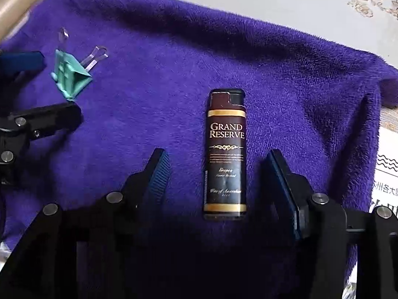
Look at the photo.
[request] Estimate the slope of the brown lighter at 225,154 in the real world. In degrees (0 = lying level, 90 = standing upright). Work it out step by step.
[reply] Ends: upper 225,88; lower 224,219
Axis, lower to upper (right, down, forward): (0.05, -0.96, 0.28)
Up: (-0.10, -0.31, -0.95)
Result: 1°
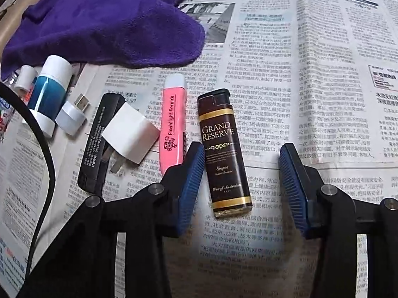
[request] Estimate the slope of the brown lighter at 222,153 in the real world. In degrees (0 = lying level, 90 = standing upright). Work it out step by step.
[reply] Ends: lower 234,216; upper 212,90
Axis, upper to lower (right, down, forward): (0.11, 0.95, -0.30)
Up: (-0.25, -0.28, -0.93)
Result: 1°
